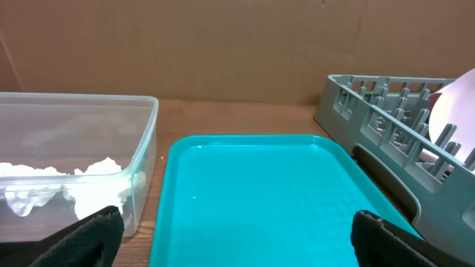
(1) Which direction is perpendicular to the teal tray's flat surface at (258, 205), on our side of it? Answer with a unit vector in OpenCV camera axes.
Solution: [0.07, -0.86, -0.50]
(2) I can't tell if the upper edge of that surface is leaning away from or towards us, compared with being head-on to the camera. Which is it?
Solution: away
